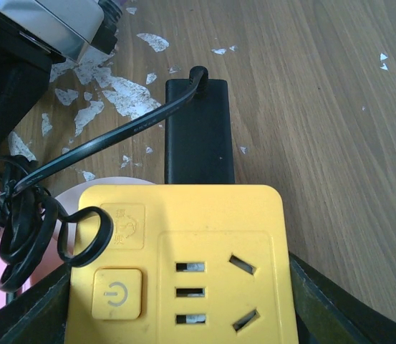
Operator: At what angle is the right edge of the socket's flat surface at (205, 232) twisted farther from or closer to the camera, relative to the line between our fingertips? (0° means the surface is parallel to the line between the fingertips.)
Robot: 2° farther
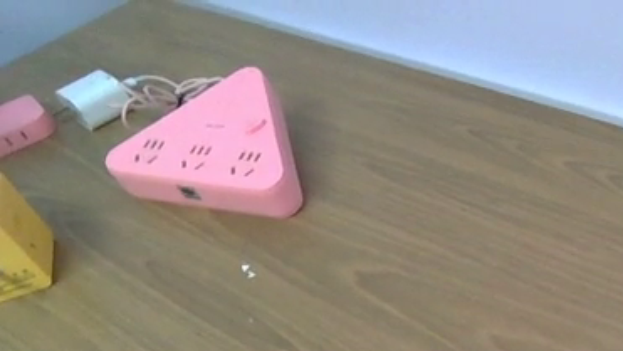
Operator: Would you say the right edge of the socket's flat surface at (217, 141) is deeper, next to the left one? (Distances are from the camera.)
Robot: no
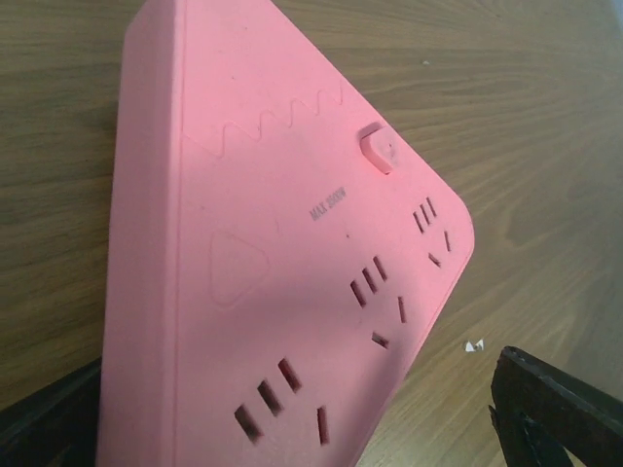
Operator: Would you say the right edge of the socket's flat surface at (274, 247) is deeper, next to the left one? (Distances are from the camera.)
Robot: yes
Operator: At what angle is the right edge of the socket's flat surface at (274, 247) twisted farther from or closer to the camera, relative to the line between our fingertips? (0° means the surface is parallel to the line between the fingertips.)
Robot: 44° farther
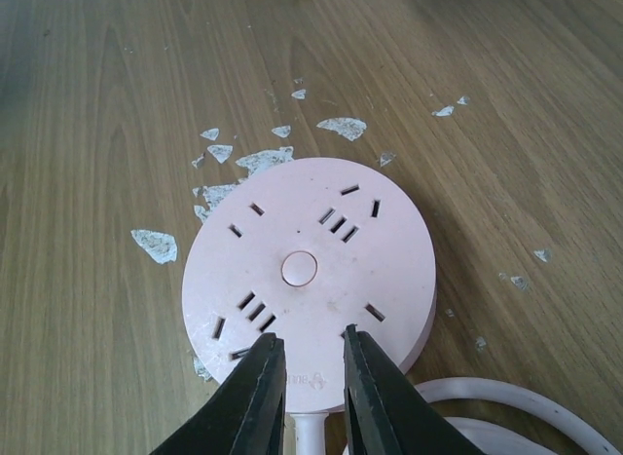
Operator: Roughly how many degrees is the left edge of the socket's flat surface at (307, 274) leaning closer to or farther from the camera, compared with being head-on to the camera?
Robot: 16° farther
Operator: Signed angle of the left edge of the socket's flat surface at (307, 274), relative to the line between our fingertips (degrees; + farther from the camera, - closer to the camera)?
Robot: 14
